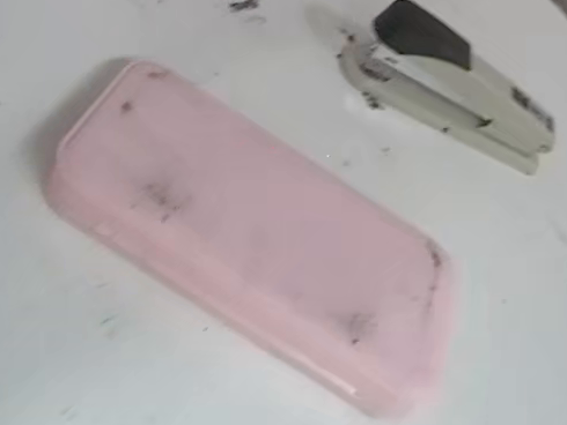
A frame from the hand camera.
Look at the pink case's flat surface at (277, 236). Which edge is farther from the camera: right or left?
right
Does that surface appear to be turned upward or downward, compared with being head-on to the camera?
up
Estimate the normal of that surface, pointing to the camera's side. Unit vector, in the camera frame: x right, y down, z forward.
x=0.40, y=-0.53, z=-0.75
